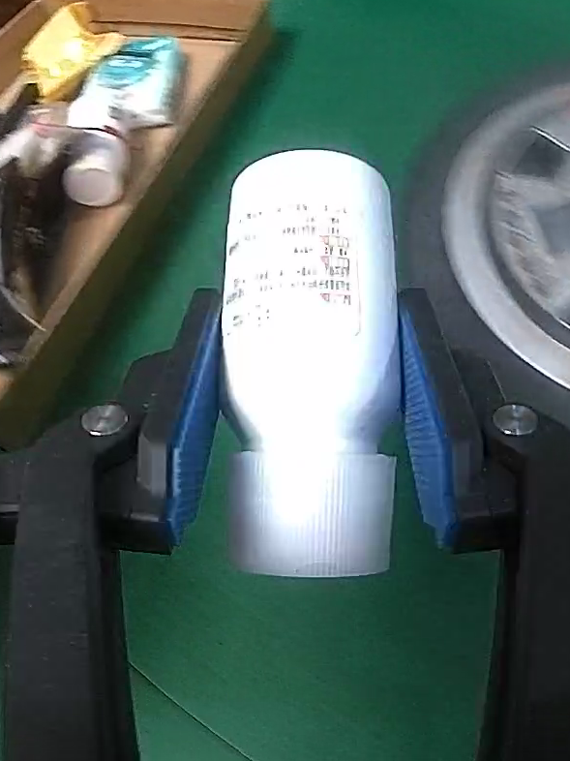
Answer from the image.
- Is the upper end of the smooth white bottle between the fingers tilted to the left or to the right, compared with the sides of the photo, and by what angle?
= 0 degrees
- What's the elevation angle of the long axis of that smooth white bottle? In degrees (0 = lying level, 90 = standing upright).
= 20 degrees
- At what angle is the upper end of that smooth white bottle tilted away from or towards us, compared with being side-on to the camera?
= away by 9 degrees
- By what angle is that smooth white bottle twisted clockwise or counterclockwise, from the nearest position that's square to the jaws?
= 0 degrees
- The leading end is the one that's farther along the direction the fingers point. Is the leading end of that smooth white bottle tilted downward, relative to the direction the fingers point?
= no
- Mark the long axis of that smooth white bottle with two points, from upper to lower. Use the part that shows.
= (313, 149) and (312, 578)
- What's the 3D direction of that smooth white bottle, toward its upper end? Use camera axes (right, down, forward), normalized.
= x=0.01, y=-0.99, z=0.11
